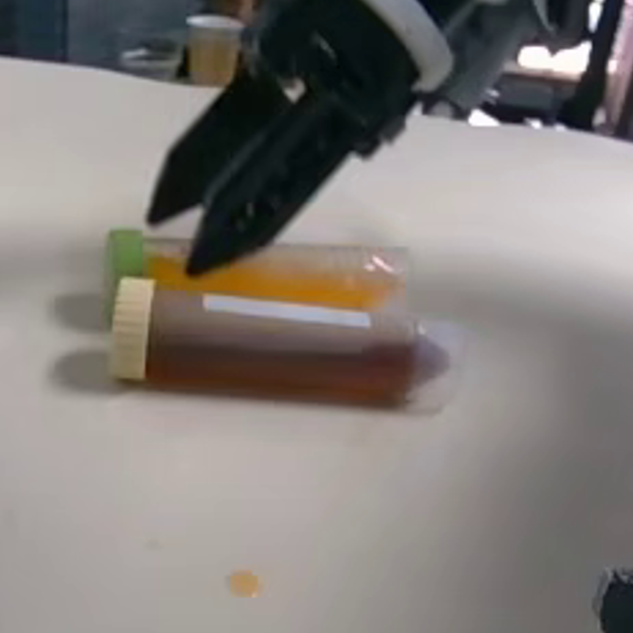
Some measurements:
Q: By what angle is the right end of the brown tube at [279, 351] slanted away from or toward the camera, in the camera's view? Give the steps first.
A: Ends: right [450, 369]; left [113, 333]
Axis, left to right (right, down, forward): [0.99, 0.12, 0.12]
Result: away by 5°
